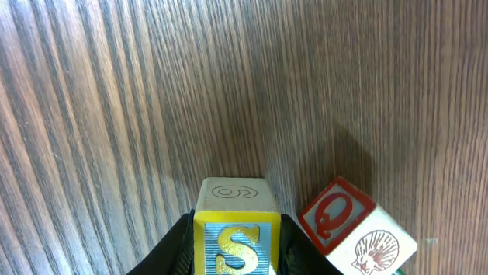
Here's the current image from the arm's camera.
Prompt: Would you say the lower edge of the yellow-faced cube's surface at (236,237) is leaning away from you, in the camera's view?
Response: Yep.

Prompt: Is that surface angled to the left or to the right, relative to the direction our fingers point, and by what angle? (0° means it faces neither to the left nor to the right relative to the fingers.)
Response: 4° to the right.

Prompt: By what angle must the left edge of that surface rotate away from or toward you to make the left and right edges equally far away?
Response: Turn it 3° away from me.

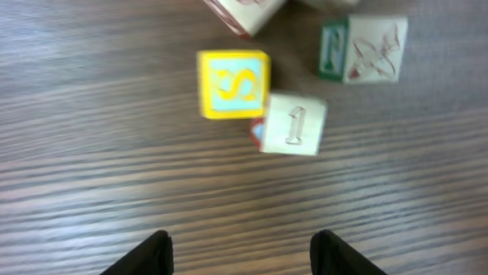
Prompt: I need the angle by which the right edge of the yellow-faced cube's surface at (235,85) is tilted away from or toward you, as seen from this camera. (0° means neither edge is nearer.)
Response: 7° away from me.

